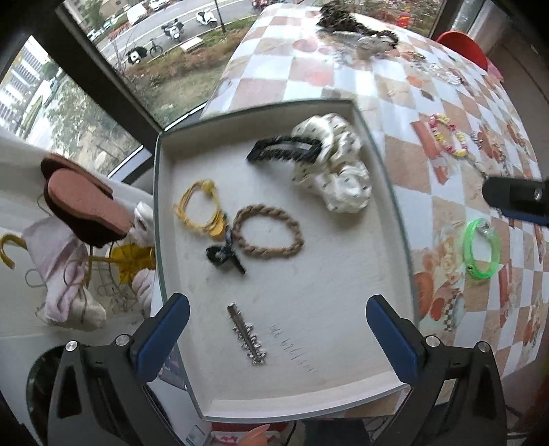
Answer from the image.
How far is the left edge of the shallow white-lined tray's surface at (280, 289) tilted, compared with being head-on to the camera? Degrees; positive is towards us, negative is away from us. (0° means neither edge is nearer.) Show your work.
Normal (right, down, forward): [-0.05, -0.21, -0.98]
Result: -1

